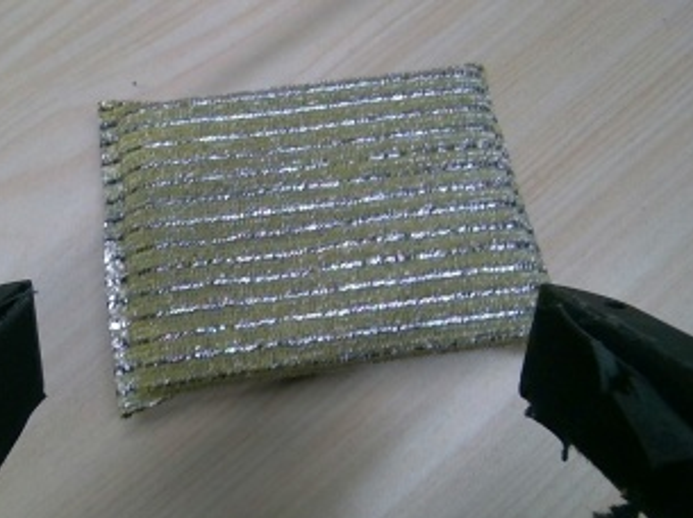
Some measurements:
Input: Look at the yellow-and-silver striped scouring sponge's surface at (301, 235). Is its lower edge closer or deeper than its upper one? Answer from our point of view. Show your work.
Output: Normal (right, down, forward): (0.22, -0.30, -0.93)
Result: Closer
